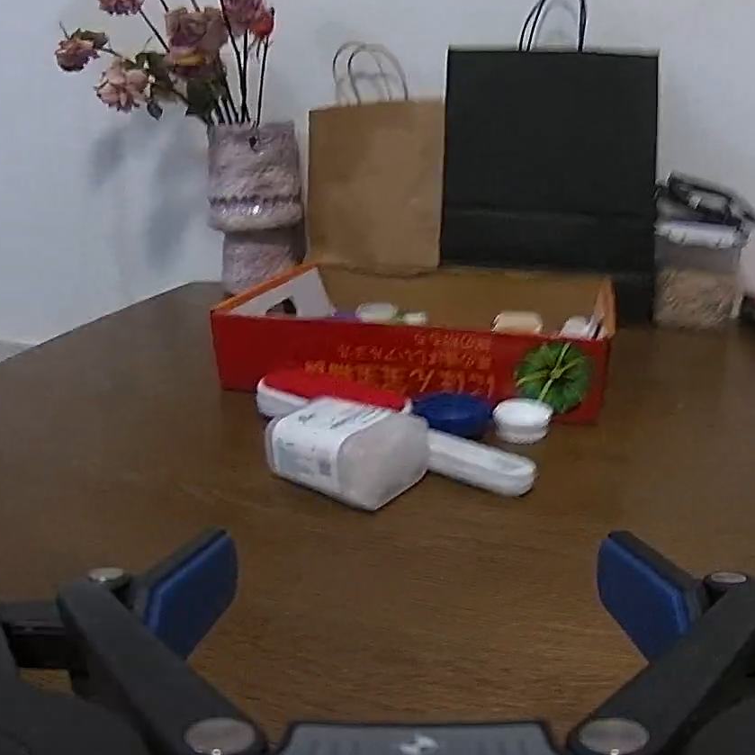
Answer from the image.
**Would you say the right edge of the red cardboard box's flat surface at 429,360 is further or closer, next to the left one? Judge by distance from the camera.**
closer

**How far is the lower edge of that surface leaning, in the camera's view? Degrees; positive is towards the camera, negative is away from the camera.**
-20

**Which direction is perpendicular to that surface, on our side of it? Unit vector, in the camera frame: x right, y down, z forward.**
x=-0.30, y=0.36, z=-0.89

